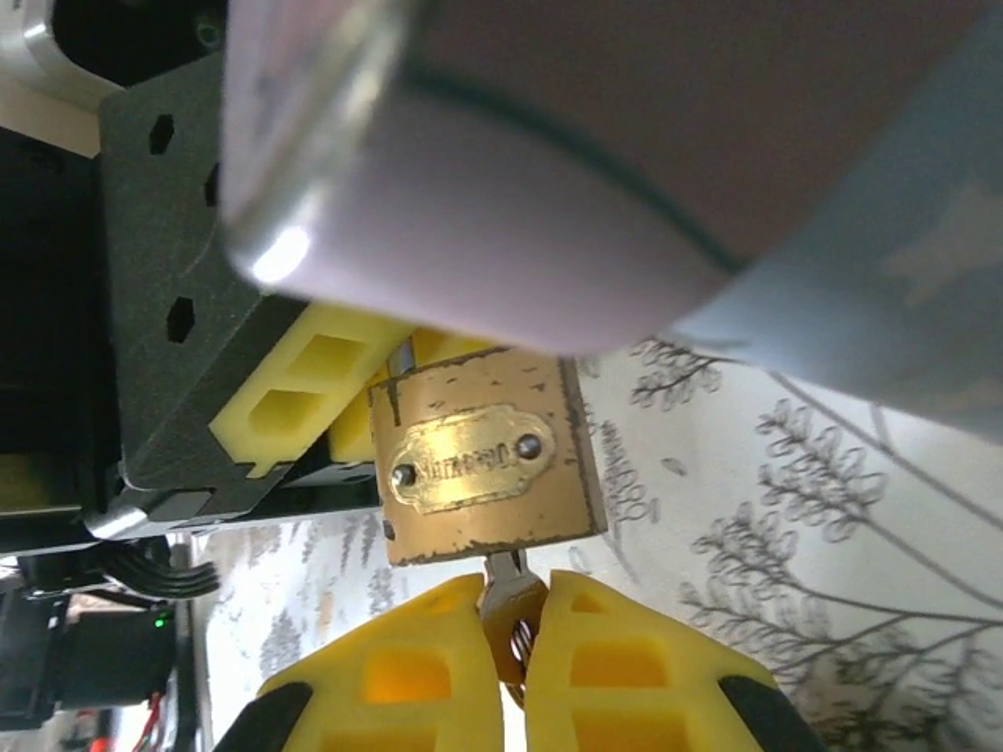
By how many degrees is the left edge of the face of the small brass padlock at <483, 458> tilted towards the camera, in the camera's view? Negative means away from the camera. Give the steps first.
Normal (right, down, forward): [-0.32, -0.07, -0.94]
Result: -20
